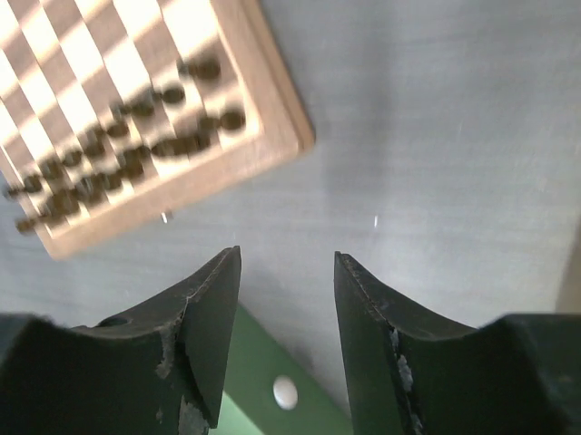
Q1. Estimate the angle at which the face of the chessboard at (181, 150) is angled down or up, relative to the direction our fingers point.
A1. 31 degrees up

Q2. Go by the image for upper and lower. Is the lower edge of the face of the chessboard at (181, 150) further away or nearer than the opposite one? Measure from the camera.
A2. further away

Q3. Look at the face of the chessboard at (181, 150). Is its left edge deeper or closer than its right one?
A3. deeper

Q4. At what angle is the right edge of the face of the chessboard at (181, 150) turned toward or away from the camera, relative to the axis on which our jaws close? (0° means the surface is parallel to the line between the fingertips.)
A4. 21 degrees toward

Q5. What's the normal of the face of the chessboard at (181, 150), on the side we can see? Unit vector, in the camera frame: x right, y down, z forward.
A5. (-0.37, 0.30, -0.88)

